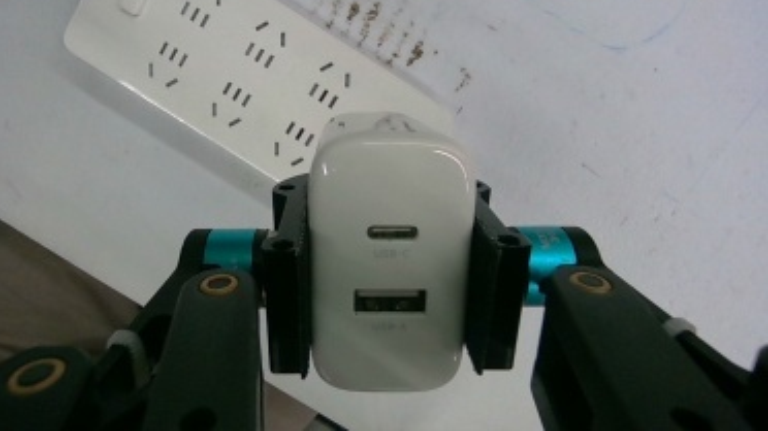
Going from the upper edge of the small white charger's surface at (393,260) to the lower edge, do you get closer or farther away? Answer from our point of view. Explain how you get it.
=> Normal (right, down, forward): [0.11, 0.31, -0.95]
Result: Farther away
